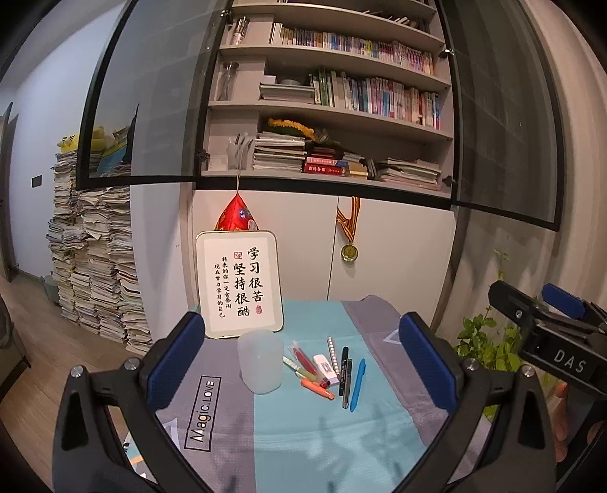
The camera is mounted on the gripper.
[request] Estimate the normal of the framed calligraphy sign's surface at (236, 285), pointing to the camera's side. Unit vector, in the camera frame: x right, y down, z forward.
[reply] (0.38, -0.17, -0.91)
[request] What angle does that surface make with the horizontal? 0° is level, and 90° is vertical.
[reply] 65°
